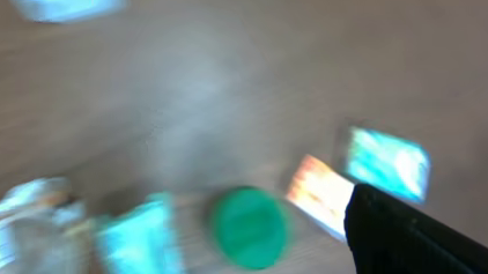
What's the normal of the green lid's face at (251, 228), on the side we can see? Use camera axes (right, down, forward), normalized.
x=0.27, y=-0.09, z=-0.96
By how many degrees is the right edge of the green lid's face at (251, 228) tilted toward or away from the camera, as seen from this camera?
away by 16 degrees
